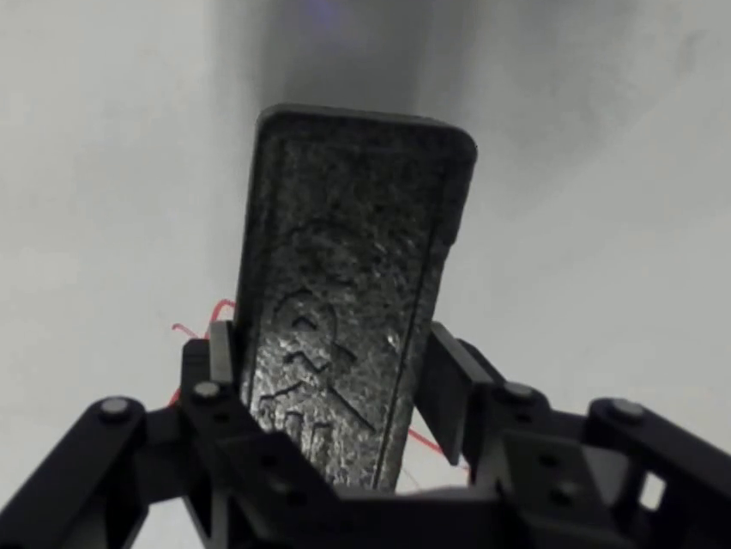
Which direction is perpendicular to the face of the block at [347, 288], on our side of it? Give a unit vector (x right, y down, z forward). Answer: [0.17, 0.20, -0.97]
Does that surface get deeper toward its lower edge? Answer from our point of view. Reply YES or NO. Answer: YES
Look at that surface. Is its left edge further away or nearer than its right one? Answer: nearer
